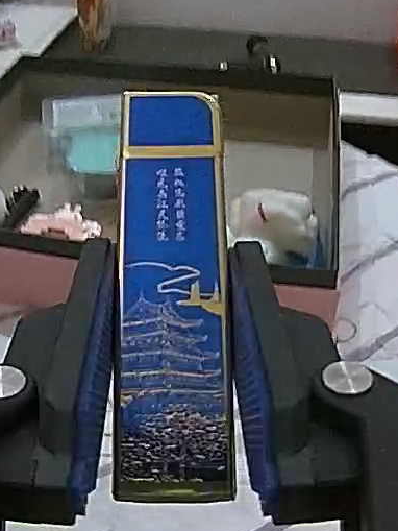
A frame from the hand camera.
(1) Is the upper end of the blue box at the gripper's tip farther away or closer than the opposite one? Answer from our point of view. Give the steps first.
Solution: Ends: upper [176, 91]; lower [168, 501]
Axis, lower to upper (right, down, forward): [0.00, -0.91, 0.41]
Result: Farther away
